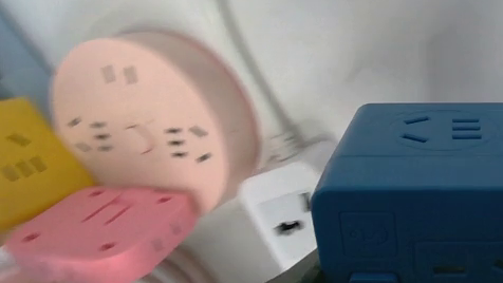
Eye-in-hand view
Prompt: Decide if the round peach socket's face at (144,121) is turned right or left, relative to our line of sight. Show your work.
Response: Normal (right, down, forward): [-0.53, 0.30, -0.79]
Result: Left.

